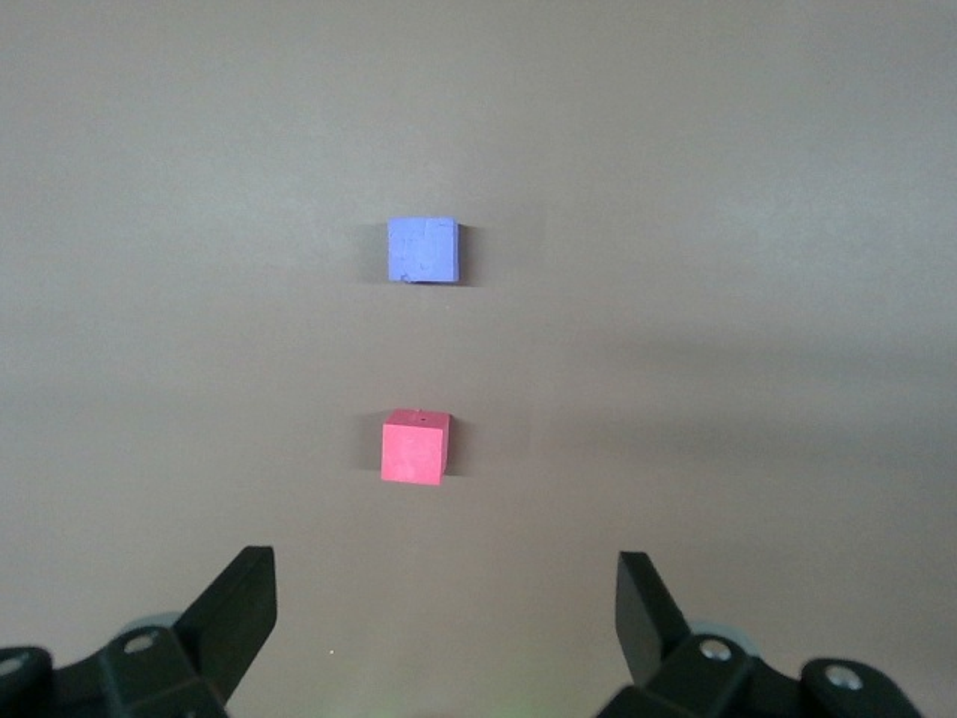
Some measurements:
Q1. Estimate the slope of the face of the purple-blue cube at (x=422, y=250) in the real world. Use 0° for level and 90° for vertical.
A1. 1°.

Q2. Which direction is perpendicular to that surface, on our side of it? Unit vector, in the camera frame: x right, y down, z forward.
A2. [-0.05, 0.17, -0.98]

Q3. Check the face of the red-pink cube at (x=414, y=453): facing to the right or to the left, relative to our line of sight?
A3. Left.

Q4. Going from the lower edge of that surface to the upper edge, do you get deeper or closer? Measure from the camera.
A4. Closer.

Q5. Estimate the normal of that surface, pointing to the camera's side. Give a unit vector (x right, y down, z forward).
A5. [-0.07, 0.15, -0.99]

